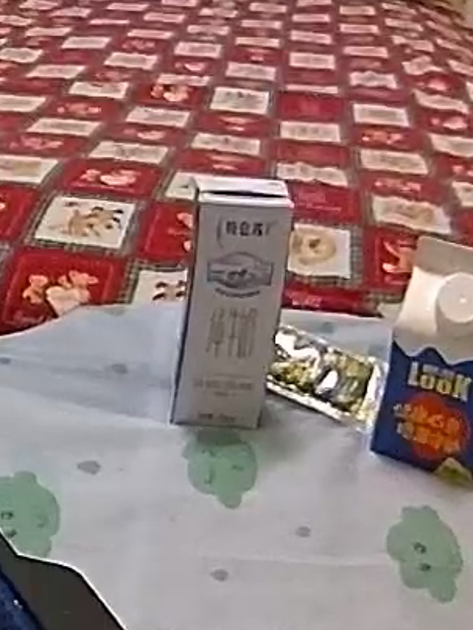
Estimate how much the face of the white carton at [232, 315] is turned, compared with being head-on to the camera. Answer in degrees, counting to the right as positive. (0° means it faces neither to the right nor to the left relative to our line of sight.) 6
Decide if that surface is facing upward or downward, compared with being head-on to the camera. down
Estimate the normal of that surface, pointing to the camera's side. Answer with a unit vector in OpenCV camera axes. [0.10, 0.43, -0.90]
